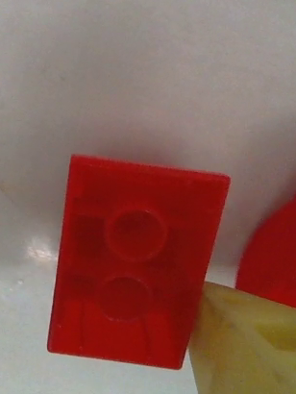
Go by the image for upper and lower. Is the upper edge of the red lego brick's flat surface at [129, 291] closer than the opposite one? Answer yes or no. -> Yes
